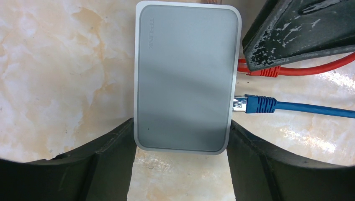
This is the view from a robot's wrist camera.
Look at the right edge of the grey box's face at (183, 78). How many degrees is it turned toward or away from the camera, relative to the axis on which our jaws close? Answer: 1 degree toward
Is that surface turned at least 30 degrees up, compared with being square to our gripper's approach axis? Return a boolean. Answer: true
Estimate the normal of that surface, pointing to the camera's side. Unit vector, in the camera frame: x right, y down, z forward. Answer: [-0.03, 0.18, -0.98]
